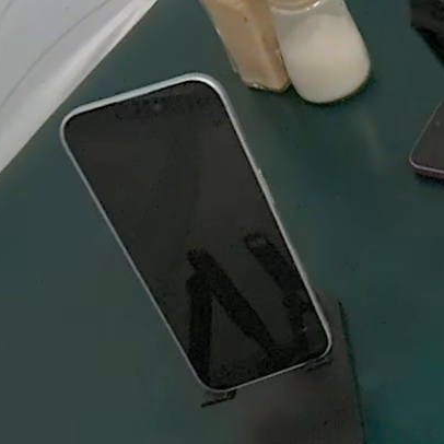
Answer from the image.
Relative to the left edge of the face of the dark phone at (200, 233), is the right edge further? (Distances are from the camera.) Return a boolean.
False

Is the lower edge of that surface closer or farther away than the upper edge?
Farther away

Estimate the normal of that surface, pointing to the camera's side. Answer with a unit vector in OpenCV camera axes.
[-0.13, 0.38, -0.91]

